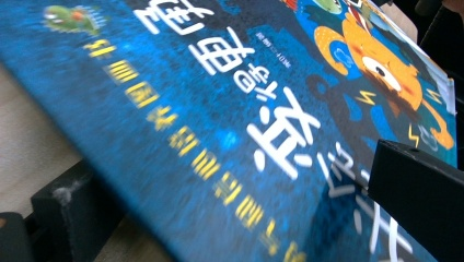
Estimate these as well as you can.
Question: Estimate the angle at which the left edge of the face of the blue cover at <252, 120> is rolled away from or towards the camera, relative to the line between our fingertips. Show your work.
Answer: Normal (right, down, forward): [0.40, -0.47, -0.79]
Line between the fingertips: [1.00, 0.01, 0.00]
Result: Towards the camera by 24 deg.

